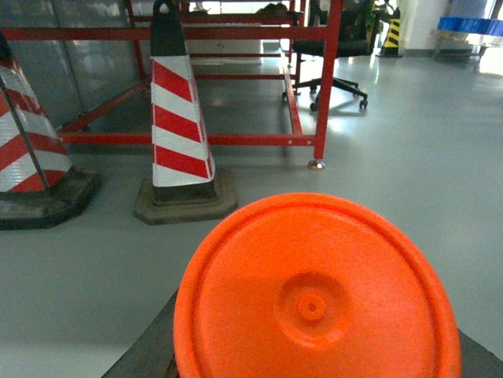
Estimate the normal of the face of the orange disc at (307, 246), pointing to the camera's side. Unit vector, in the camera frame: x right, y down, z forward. [-0.05, -0.10, -0.99]
